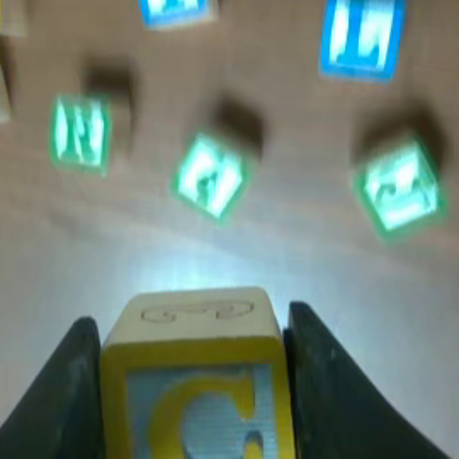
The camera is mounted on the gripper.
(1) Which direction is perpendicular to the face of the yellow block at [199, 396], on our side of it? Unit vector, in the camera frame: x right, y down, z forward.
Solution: [0.03, 0.15, -0.99]
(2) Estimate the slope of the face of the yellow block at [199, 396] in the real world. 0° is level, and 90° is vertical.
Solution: 14°
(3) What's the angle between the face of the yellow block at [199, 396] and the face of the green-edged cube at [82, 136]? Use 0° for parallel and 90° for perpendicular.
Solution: 14°
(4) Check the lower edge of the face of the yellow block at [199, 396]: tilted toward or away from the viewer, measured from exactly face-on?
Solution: Away
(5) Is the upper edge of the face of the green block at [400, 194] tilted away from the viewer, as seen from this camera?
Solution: No
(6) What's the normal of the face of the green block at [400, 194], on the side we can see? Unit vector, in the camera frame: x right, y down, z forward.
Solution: [-0.17, 0.30, -0.94]
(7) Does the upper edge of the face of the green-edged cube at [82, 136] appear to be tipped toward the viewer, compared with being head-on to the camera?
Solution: Yes
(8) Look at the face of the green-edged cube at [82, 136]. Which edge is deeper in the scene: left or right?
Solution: Left
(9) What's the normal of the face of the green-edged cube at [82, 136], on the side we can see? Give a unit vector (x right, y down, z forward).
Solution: [-0.17, 0.29, -0.94]
